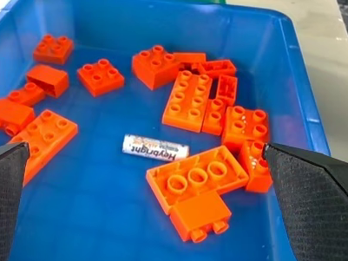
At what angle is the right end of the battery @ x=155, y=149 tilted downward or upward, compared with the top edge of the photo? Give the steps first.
Ends: right x=188, y=155; left x=123, y=143
Result: down by 10 deg

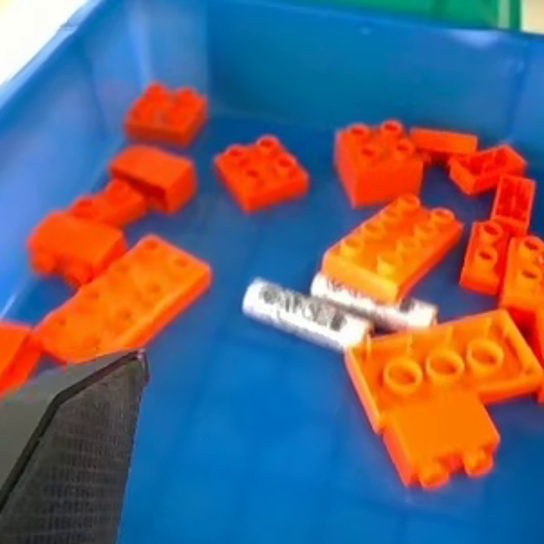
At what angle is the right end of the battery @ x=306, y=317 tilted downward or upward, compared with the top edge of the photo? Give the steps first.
Ends: right x=367, y=340; left x=245, y=293
Result: down by 21 deg

